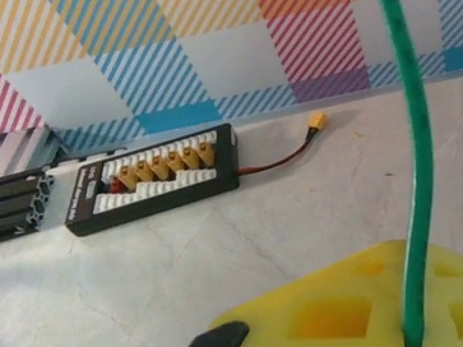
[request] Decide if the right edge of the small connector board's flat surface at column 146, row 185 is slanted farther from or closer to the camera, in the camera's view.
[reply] Closer
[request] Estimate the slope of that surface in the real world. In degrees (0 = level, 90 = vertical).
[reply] 0°
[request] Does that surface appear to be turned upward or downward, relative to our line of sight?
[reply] Up
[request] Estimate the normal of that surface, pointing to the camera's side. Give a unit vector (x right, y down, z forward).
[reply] (-0.36, -0.60, -0.72)
